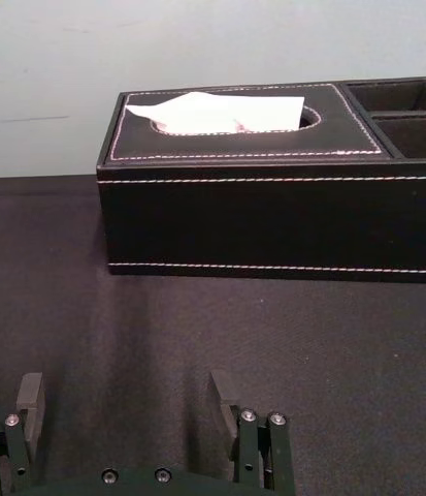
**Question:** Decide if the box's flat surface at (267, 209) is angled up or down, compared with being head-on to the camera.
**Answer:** Down

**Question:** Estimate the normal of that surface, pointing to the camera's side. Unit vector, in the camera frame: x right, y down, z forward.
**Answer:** [0.04, 0.67, -0.74]

